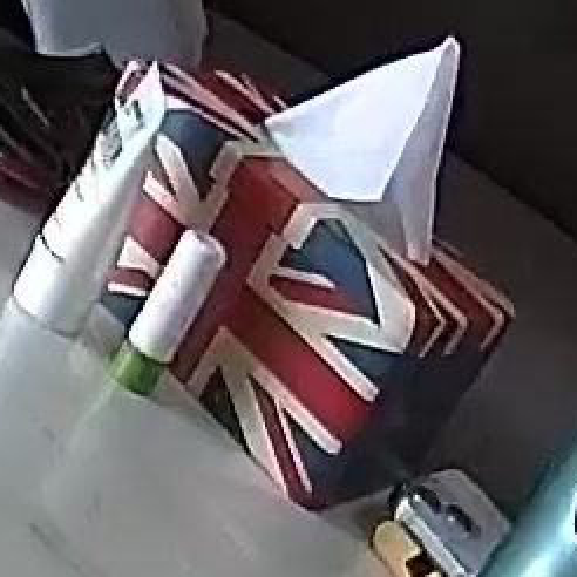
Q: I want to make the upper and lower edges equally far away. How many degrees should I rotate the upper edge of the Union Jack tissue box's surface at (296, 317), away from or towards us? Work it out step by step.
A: Normal (right, down, forward): (-0.47, 0.06, -0.88)
Result: Turn it away from us by 5°.
